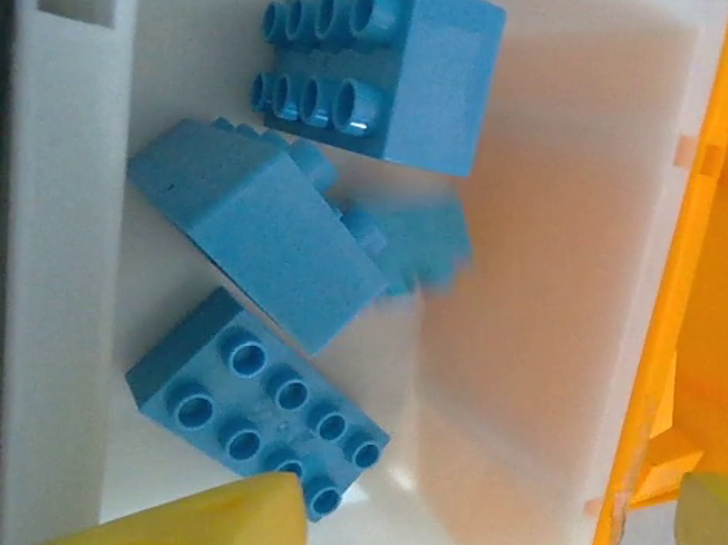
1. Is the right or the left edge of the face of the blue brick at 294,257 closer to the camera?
left
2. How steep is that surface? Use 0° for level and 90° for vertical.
1 degree
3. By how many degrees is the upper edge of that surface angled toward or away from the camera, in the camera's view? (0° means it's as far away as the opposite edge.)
toward by 16 degrees
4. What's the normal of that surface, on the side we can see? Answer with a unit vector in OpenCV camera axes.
x=0.46, y=0.27, z=-0.85
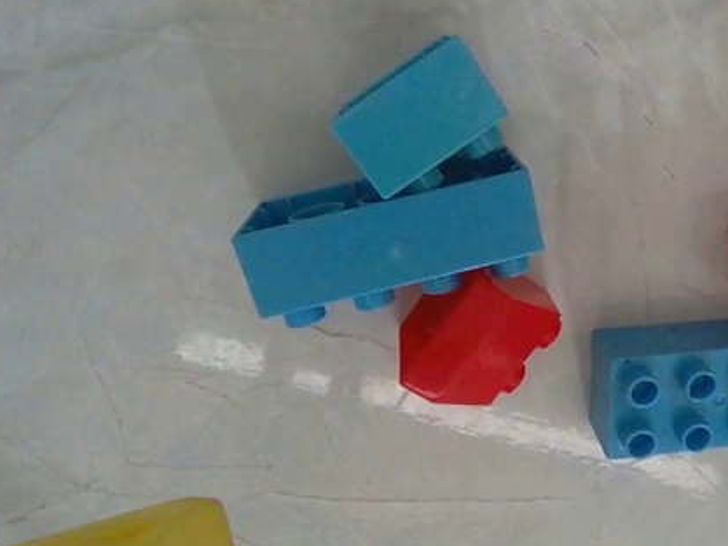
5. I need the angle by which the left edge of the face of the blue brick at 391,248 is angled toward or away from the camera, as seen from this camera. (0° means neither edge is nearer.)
away by 1 degree
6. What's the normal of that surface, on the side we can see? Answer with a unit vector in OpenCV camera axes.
x=-0.06, y=0.31, z=-0.95
